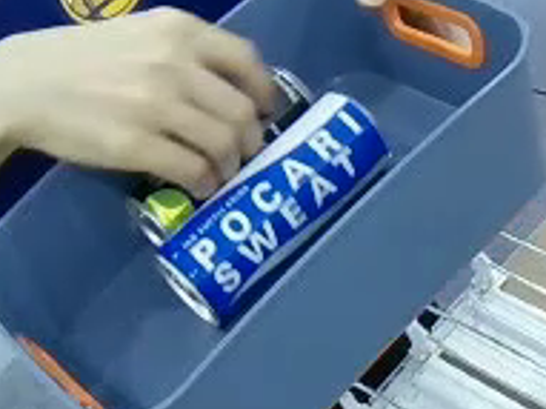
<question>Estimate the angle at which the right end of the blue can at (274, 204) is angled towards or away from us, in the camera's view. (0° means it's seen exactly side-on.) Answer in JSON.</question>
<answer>{"direction": "away", "degrees": 16}</answer>
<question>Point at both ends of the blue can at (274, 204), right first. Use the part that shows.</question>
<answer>(369, 115) and (182, 296)</answer>
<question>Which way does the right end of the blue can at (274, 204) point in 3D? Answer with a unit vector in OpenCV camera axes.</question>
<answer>x=0.70, y=-0.66, z=0.28</answer>
